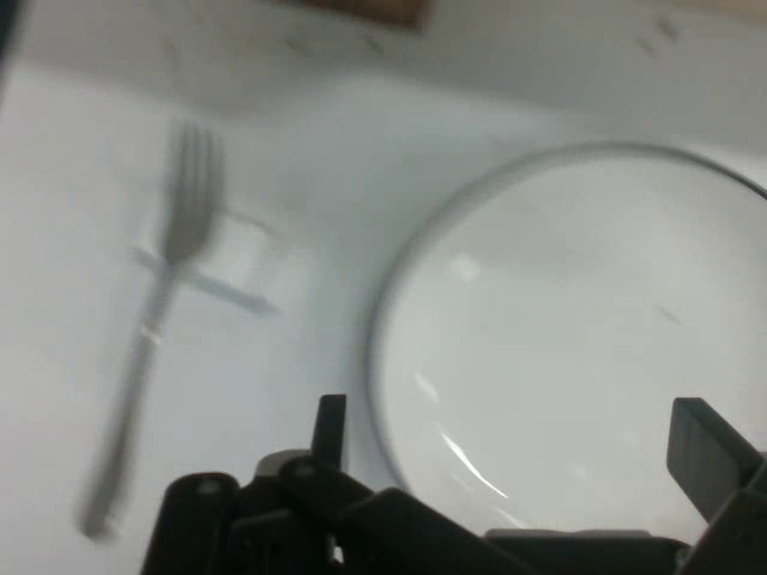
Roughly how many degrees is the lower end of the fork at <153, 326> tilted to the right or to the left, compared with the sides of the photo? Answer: left by 17 degrees
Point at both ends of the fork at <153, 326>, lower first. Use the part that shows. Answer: <89, 537> and <211, 132>
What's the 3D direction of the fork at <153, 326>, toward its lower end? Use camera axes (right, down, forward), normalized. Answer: (-0.27, 0.96, -0.05)
